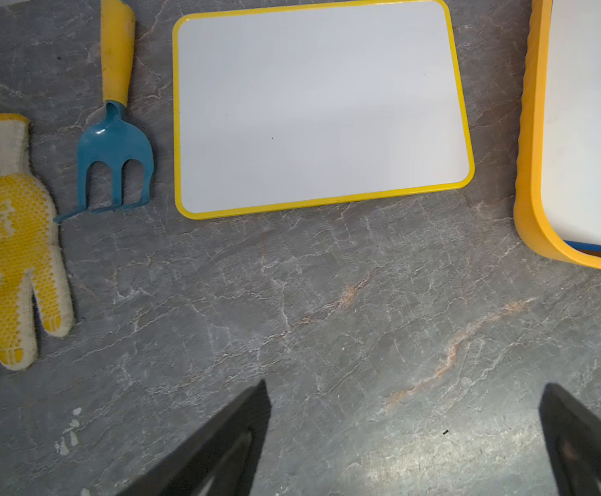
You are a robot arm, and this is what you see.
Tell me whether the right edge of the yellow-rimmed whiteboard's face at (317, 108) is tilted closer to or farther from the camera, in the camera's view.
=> closer
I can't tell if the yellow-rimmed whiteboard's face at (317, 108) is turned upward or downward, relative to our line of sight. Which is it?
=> up
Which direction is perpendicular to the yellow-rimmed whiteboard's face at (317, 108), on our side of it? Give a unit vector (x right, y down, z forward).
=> [-0.28, -0.13, -0.95]
